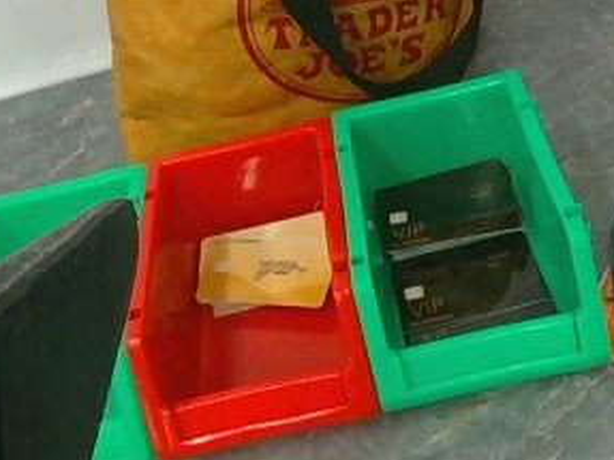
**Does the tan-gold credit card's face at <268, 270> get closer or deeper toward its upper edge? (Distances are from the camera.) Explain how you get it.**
Normal (right, down, forward): x=-0.26, y=-0.59, z=-0.76
Result: deeper

